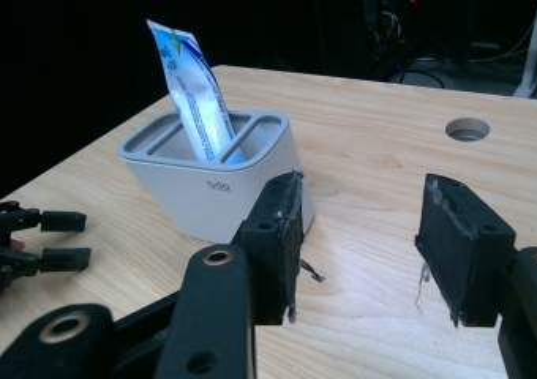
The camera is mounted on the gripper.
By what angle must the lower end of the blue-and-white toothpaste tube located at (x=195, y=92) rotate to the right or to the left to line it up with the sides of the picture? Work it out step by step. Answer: Ends: lower (x=220, y=157); upper (x=165, y=17)
Result: turn it left by 21°
